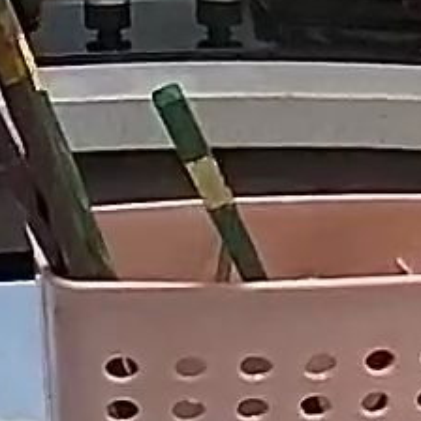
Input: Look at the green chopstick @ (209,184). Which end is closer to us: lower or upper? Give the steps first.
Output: Ends: upper (163,85); lower (254,284)
Axis, lower to upper (right, down, forward): [-0.29, -0.65, -0.71]
Result: the upper end
